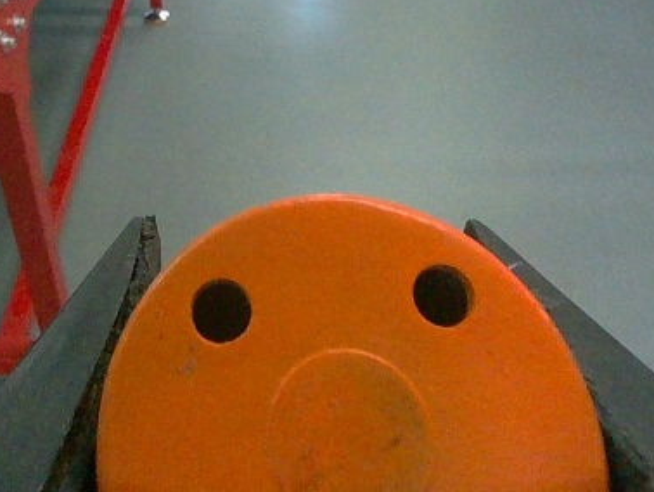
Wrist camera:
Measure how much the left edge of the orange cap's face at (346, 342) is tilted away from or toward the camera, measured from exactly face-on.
7° toward
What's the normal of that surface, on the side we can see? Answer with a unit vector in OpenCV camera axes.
x=0.09, y=-0.05, z=-0.99
